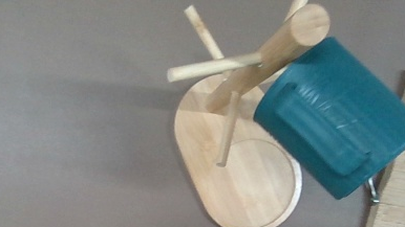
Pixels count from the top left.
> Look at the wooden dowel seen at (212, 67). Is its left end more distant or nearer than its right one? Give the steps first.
Ends: left (167, 76); right (260, 58)
Axis, right to left (right, down, forward): [-0.83, 0.17, -0.53]
Result: nearer
